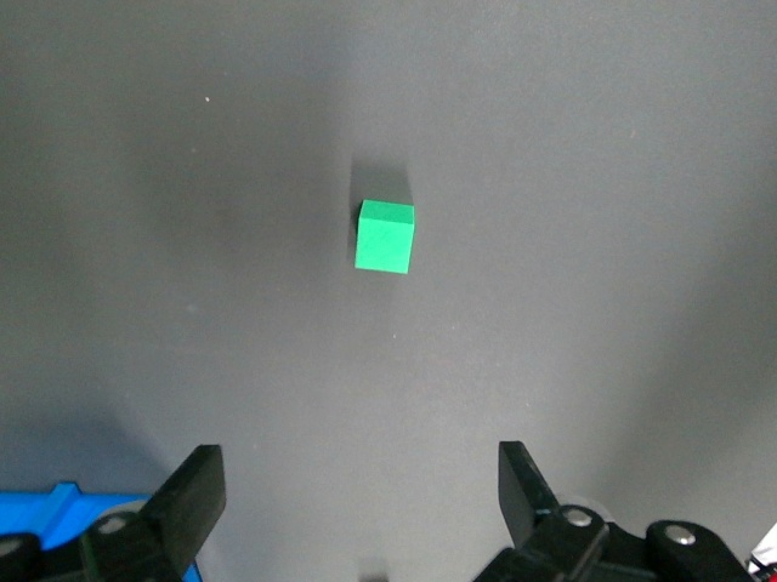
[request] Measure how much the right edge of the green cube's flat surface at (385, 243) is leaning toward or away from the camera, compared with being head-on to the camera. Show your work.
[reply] Normal (right, down, forward): (-0.04, 0.49, -0.87)
Result: Toward the camera by 3°.
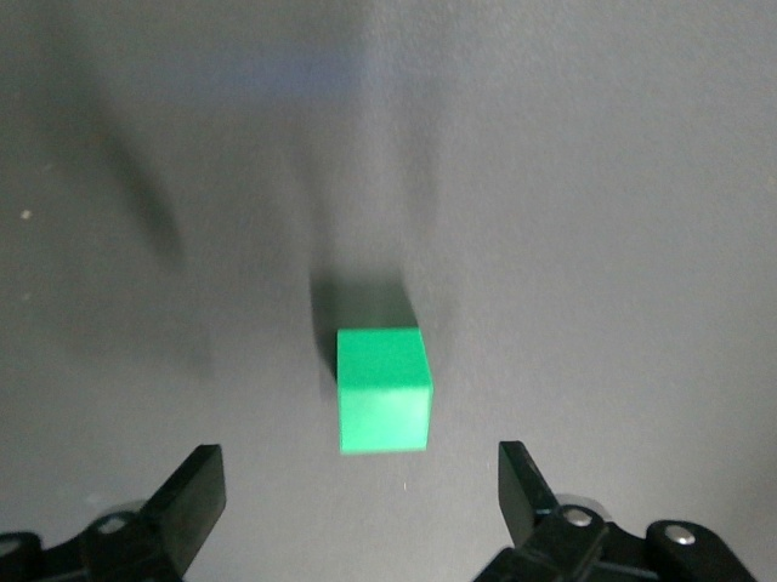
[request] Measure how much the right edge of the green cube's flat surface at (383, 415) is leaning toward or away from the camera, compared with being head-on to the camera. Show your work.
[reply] Normal (right, down, forward): (0.08, 0.49, -0.87)
Result: Away from the camera by 6°.
